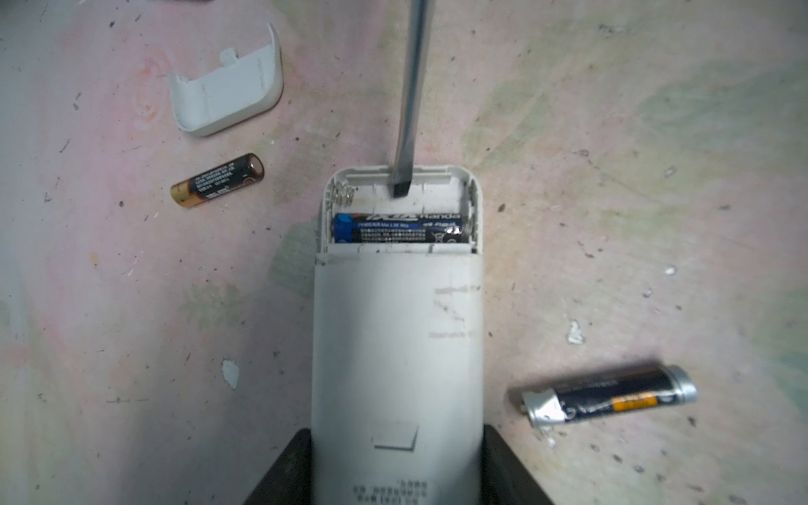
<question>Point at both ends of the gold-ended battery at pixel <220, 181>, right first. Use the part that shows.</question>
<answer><262, 163> and <174, 200></answer>
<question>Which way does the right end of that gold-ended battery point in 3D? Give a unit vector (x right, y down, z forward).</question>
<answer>(0.95, -0.24, -0.20)</answer>
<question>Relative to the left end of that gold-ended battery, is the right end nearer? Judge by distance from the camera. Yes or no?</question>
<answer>Yes.</answer>
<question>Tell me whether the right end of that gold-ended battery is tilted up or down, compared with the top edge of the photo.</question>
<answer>Up.</answer>
